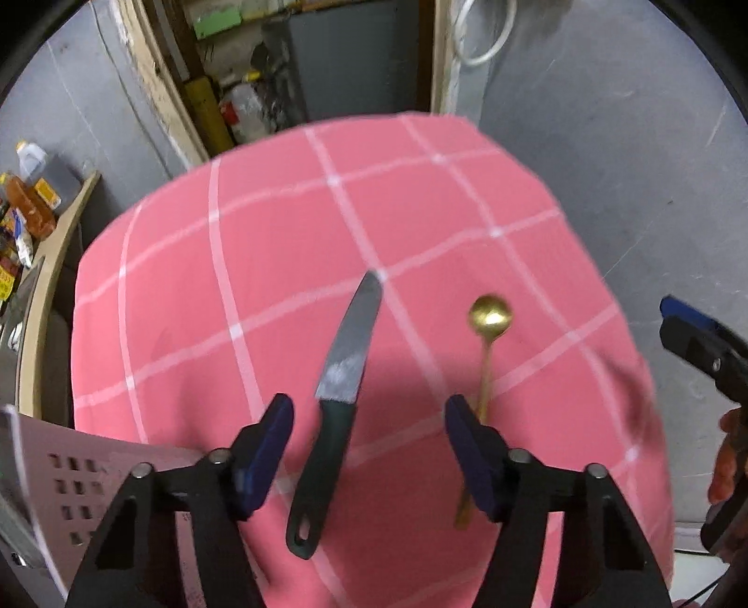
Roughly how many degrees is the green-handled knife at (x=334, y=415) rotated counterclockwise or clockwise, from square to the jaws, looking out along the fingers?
16° CW.
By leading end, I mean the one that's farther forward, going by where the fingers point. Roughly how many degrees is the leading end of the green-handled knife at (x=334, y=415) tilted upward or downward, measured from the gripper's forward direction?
50° up.
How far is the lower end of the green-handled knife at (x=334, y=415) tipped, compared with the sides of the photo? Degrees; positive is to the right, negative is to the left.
-14
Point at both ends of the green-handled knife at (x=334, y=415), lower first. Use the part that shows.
(x=299, y=557) and (x=372, y=271)
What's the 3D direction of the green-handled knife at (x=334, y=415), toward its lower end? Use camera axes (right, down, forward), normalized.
x=-0.21, y=0.86, z=-0.47
